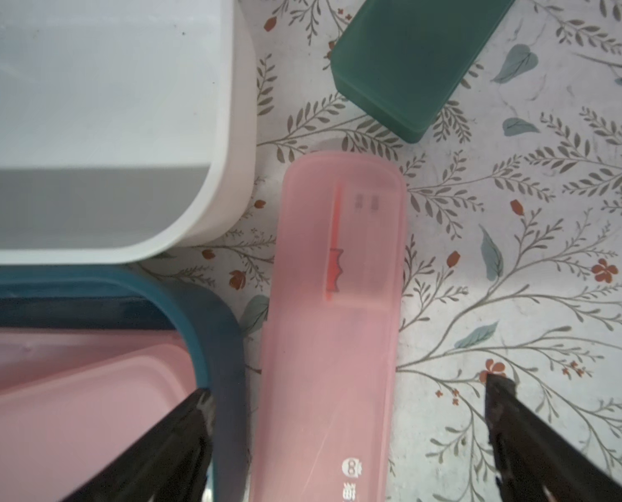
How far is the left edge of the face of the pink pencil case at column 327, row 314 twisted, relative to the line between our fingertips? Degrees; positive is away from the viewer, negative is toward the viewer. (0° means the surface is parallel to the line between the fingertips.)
2

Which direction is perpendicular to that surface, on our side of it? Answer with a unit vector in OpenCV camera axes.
(-0.18, 0.04, -0.98)

